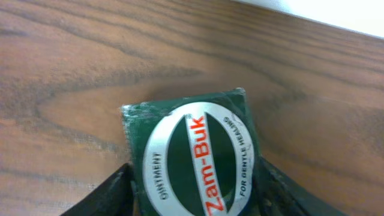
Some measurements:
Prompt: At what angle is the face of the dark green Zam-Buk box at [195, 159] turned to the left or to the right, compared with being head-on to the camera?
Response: Right by 11°

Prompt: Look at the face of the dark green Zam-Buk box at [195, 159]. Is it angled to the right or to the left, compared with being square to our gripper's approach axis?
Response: Right

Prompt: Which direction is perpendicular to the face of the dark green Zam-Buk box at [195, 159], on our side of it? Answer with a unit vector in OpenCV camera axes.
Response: [0.17, -0.14, -0.98]

